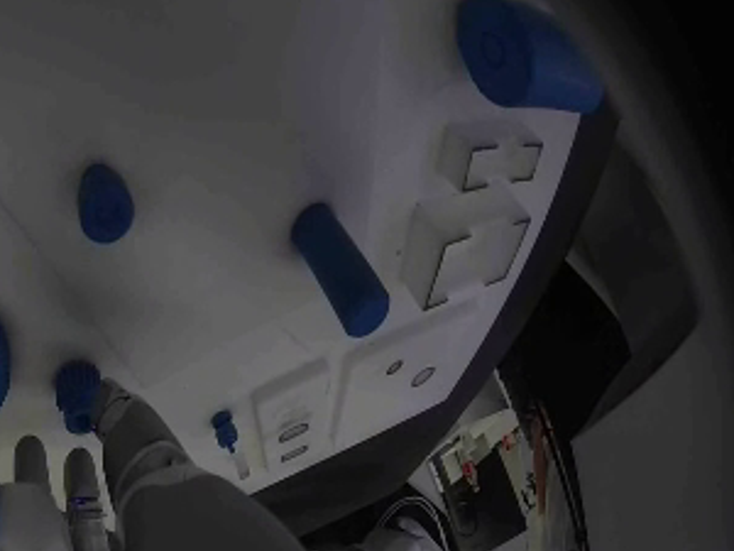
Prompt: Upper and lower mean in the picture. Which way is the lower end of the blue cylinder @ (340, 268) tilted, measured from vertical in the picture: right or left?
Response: Right.

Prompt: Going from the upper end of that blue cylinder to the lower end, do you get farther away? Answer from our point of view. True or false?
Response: False.

